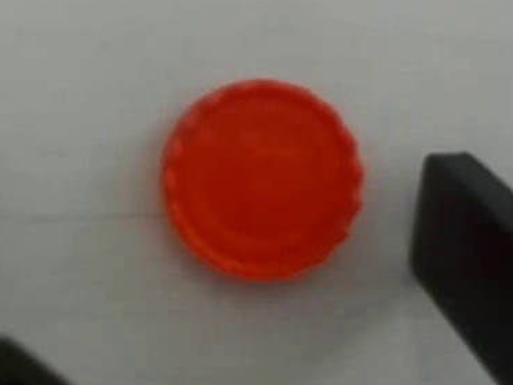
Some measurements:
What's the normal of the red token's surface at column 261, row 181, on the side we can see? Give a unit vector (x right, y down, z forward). [0.24, 0.05, -0.97]
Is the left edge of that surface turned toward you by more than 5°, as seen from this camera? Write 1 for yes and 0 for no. 1
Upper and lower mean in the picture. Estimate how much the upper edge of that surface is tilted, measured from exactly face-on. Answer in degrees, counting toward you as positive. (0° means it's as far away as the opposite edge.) 2
